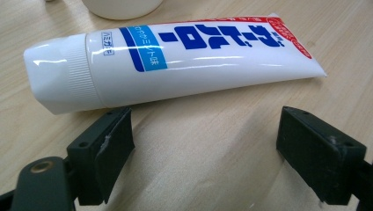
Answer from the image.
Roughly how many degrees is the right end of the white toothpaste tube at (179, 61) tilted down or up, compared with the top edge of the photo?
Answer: 7° up
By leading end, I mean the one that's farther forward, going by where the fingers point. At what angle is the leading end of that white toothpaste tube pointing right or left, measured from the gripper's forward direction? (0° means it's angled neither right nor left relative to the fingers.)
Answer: 73° right
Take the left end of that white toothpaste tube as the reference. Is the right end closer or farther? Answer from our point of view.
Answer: farther
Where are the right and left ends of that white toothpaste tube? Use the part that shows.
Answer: (327, 43) and (29, 80)
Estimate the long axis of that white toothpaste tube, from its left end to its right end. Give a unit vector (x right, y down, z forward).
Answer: x=0.95, y=-0.18, z=0.26
